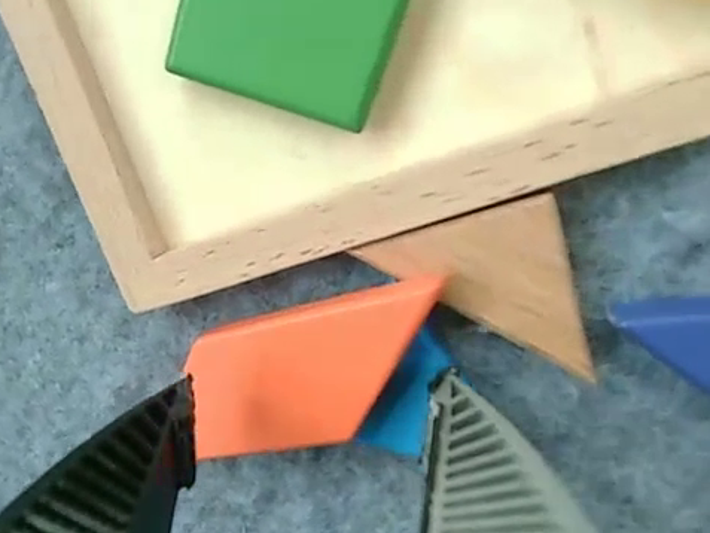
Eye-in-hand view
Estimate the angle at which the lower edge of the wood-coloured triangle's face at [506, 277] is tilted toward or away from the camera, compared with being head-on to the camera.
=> 17 deg away from the camera
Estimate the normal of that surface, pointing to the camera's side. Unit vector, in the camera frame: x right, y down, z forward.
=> x=-0.12, y=0.27, z=-0.96
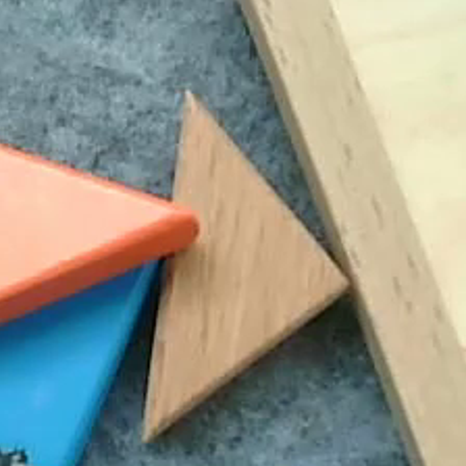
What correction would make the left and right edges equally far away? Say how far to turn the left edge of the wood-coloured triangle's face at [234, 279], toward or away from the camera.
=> 0 deg
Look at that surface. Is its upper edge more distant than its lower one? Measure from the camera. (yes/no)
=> yes
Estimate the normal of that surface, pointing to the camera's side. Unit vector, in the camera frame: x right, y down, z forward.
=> x=0.00, y=-0.19, z=-0.98
